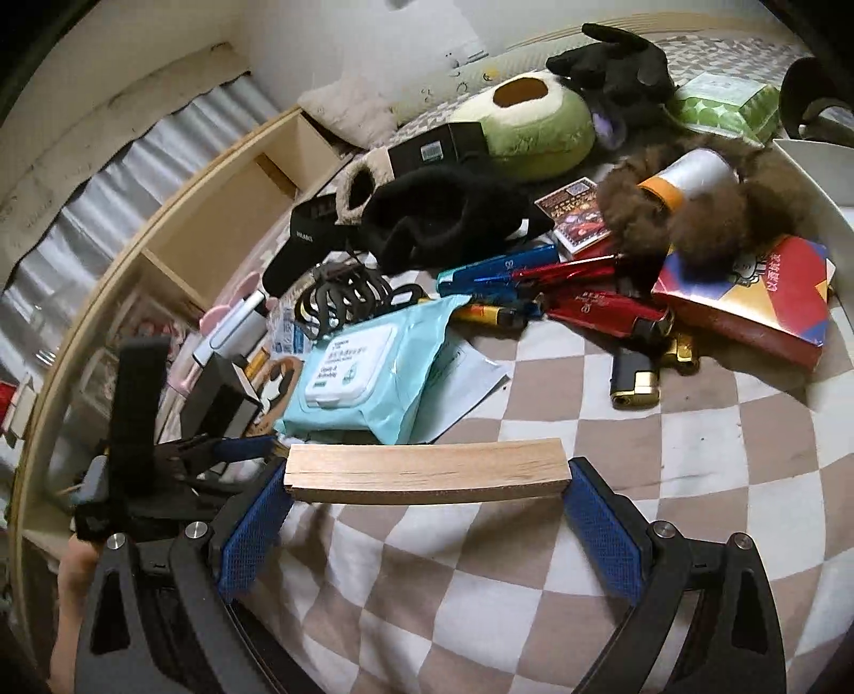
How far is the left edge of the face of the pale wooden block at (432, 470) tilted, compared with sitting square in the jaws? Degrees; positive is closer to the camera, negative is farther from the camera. 0
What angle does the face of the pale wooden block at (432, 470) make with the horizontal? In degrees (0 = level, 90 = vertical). 31°.
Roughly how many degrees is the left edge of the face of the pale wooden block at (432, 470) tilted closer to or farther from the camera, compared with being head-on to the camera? 0°.
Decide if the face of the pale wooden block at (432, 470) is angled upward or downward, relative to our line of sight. Upward.
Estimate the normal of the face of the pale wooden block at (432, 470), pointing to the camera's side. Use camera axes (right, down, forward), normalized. x=-0.01, y=-0.75, z=-0.67
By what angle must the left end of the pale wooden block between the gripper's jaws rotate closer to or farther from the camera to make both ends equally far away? Turn it 1° farther from the camera.
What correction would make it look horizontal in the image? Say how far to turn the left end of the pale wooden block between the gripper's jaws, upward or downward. Turn it 2° upward.
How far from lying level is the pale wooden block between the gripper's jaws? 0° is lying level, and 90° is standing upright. 31°.
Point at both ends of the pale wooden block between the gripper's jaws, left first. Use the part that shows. (284, 475) and (570, 464)
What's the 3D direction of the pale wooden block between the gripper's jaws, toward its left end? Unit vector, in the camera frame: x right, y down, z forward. x=-1.00, y=0.03, z=-0.02
